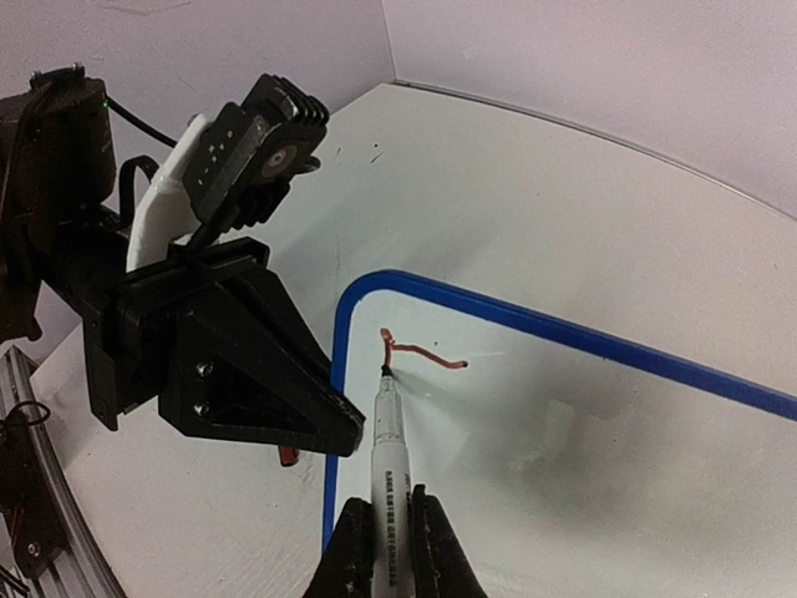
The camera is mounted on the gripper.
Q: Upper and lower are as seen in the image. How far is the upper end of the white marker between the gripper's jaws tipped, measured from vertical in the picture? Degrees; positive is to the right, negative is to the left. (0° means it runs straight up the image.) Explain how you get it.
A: Ends: upper 387,366; lower 394,597
Result: -2
